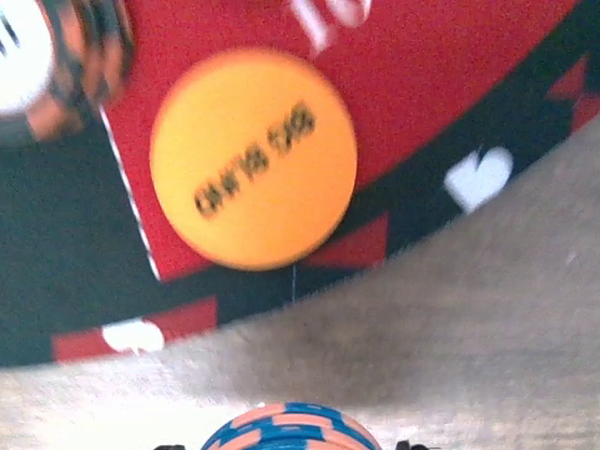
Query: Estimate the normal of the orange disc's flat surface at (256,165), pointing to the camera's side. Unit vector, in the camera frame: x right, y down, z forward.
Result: x=-0.01, y=0.05, z=-1.00
